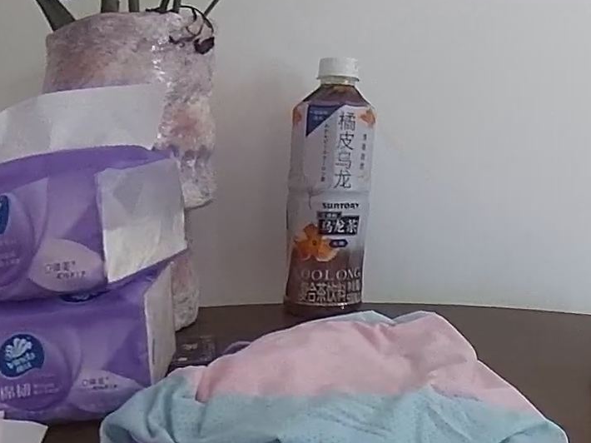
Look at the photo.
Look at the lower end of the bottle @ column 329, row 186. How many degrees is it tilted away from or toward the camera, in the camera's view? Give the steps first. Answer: Ends: lower column 322, row 317; upper column 339, row 58
Axis, upper to lower (right, down, forward): [-0.03, 0.99, 0.10]
Result: away by 2°
